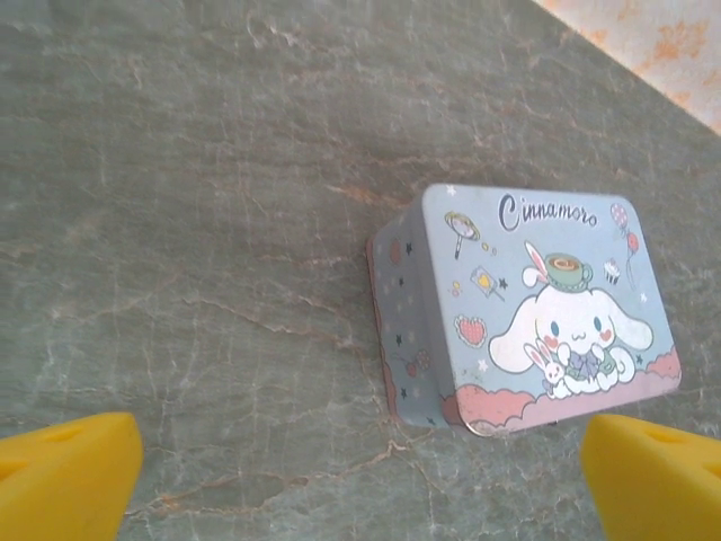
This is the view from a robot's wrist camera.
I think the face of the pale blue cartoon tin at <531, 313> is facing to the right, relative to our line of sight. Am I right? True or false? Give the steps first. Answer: Normal (right, down, forward): [0.41, -0.27, -0.87]
Result: True.
